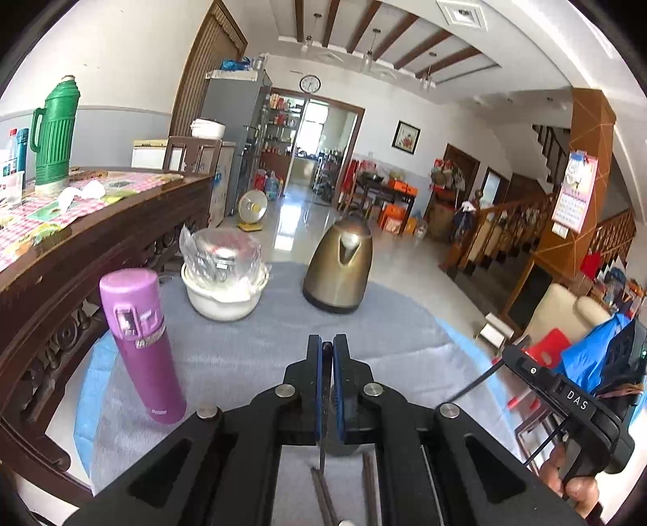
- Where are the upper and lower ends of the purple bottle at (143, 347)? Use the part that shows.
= (124, 269) and (174, 422)
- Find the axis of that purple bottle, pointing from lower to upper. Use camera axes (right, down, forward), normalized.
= [0.27, -0.86, -0.43]
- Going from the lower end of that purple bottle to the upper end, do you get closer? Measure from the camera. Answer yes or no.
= Yes
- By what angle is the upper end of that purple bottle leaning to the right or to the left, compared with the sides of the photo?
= To the left by 18°
